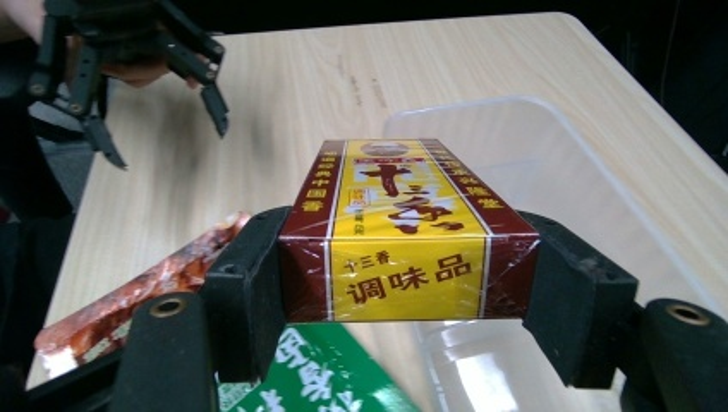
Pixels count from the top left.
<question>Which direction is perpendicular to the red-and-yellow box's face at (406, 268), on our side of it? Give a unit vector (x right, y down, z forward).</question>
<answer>[0.03, 0.28, -0.96]</answer>
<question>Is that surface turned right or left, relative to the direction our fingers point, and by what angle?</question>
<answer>Right by 1°.</answer>
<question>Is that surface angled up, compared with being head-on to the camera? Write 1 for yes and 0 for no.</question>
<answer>0</answer>
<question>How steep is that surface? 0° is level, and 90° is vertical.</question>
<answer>51°.</answer>
